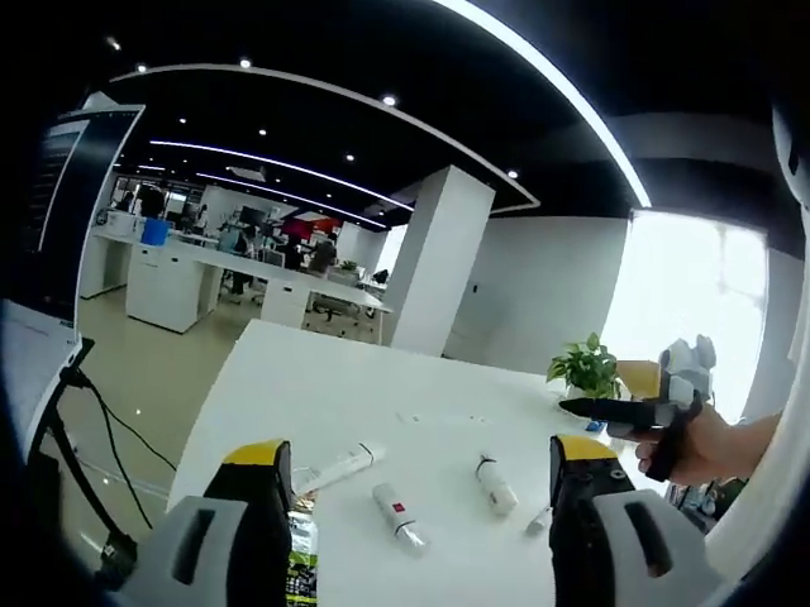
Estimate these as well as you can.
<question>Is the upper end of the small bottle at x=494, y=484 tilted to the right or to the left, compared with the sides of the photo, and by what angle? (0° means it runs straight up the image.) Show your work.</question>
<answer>Ends: upper x=479, y=455; lower x=509, y=513
Result: to the left by 28 degrees</answer>
